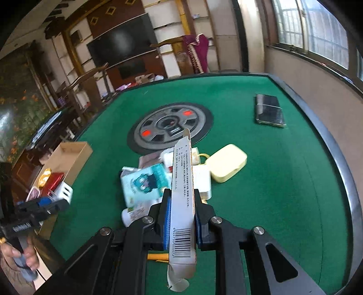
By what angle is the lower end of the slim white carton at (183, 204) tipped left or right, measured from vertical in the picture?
0°

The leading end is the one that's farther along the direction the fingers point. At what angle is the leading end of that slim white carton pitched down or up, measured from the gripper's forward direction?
27° up

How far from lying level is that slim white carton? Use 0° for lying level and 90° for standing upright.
6°

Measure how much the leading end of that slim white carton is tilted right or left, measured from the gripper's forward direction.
1° right

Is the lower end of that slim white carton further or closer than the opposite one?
Closer

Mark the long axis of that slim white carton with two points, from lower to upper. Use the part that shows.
(182, 278) and (182, 129)

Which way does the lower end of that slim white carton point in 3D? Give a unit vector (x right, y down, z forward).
(0.00, 0.61, -0.79)

